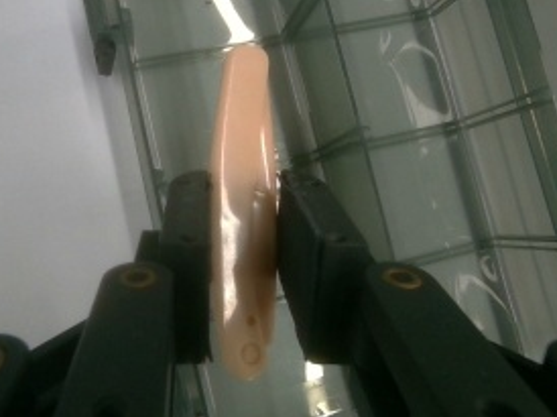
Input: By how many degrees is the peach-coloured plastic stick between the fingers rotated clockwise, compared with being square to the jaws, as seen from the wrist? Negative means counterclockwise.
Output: -1
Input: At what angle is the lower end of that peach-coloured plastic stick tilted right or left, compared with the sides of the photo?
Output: 0°
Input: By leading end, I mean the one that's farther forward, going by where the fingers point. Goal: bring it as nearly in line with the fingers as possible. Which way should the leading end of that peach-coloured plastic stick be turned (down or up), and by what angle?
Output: turn it 71° down
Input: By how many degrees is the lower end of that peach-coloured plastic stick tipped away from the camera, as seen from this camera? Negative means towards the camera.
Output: 3
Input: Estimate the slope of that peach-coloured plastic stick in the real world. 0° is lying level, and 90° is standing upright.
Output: 4°
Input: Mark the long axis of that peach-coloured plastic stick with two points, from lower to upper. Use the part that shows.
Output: (246, 379) and (245, 45)
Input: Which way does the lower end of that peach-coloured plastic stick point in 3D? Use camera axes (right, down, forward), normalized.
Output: [0.00, 1.00, 0.04]
